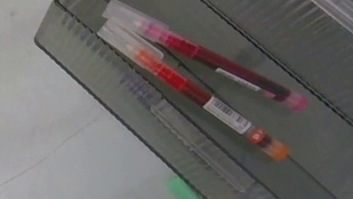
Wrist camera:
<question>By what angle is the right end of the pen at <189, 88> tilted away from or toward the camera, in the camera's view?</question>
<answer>8 degrees away from the camera</answer>
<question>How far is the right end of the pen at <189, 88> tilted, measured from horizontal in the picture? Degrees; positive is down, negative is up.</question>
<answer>36</answer>
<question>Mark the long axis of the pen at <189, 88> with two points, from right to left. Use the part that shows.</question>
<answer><285, 157> and <103, 26></answer>
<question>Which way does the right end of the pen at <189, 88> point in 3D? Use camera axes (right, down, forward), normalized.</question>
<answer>x=0.76, y=0.63, z=0.13</answer>
